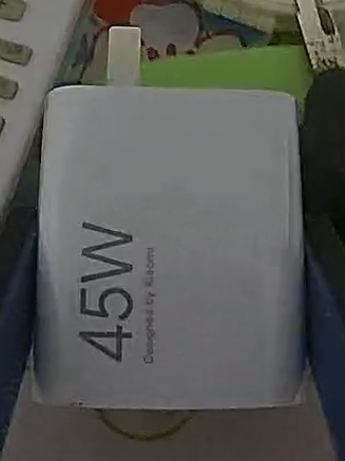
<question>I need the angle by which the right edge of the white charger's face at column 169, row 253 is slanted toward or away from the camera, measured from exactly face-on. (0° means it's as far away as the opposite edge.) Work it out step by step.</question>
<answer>Normal (right, down, forward): [0.03, -0.14, -0.99]
Result: Away from the camera by 2°.</answer>
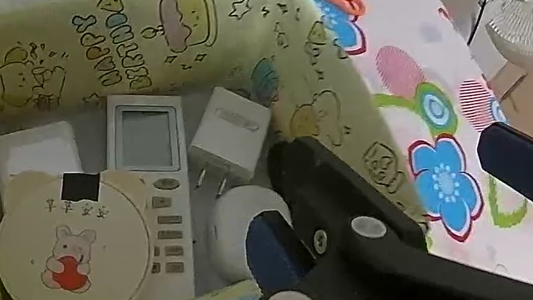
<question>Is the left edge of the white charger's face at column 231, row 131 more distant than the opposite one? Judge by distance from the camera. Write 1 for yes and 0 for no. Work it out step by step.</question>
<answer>Normal (right, down, forward): [0.34, -0.47, -0.82]
Result: 0</answer>
